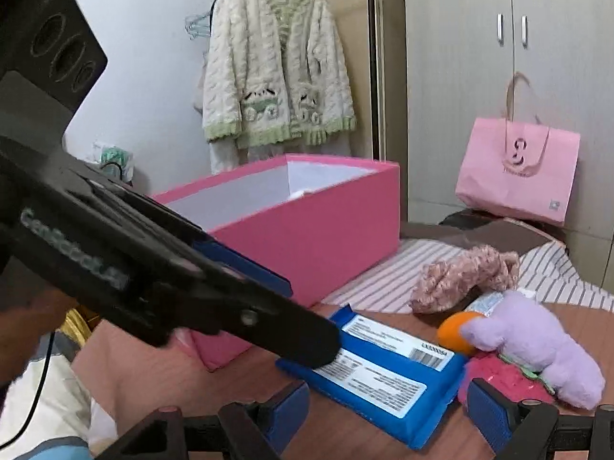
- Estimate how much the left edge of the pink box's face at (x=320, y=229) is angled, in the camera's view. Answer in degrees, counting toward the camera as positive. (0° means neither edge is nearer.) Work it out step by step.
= Normal (right, down, forward): (0.69, 0.18, -0.70)
Result: 47
